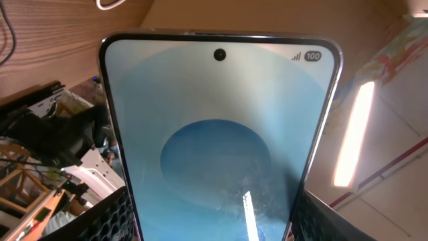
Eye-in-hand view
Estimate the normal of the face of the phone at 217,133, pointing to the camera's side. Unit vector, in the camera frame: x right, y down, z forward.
x=0.00, y=0.44, z=-0.90
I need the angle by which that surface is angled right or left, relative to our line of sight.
1° right
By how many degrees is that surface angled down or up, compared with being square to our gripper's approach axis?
0°
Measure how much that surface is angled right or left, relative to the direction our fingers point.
0°
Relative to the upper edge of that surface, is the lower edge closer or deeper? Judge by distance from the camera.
Deeper
